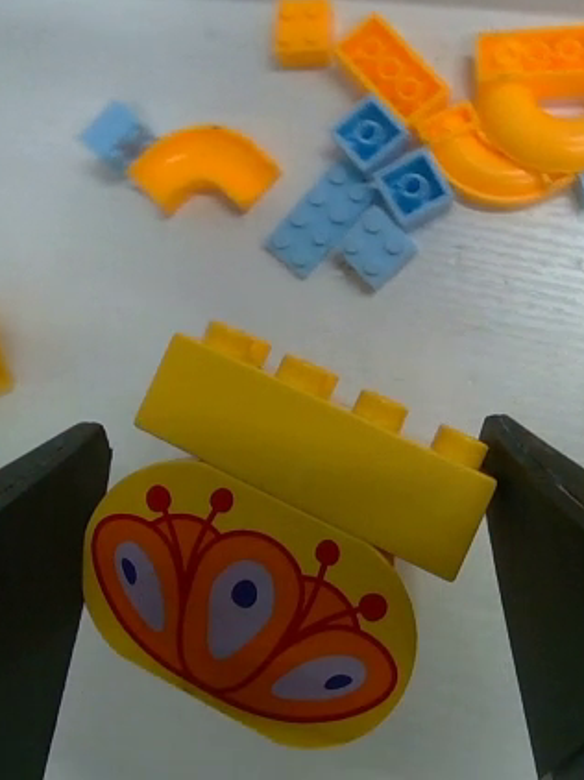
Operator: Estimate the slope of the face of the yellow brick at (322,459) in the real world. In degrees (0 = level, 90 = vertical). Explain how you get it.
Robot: Normal (right, down, forward): [-0.17, -0.01, -0.98]
Up: [-0.20, -0.04, -0.98]
Result: 3°
